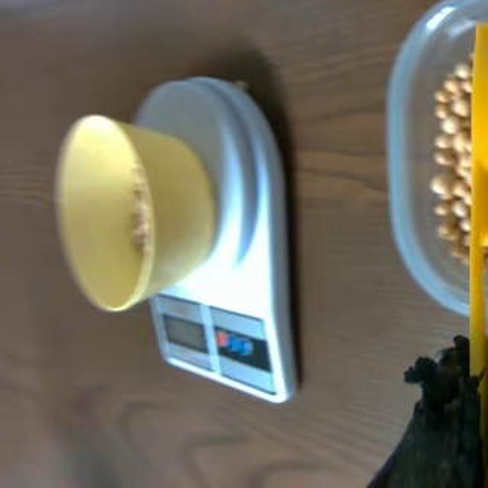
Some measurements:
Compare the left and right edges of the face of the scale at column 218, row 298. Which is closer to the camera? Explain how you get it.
Normal (right, down, forward): [-0.81, 0.25, -0.53]
Result: The right edge.
